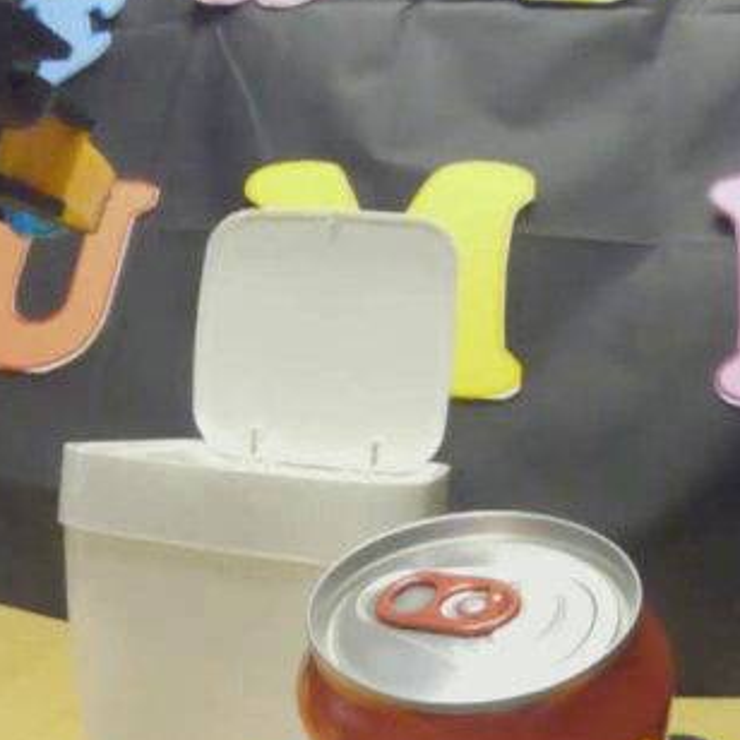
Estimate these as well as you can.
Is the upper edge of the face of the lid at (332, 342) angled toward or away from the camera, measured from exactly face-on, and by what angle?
away by 2 degrees
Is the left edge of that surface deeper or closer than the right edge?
deeper
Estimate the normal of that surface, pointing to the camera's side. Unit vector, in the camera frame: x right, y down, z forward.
(-0.24, 0.00, -0.97)
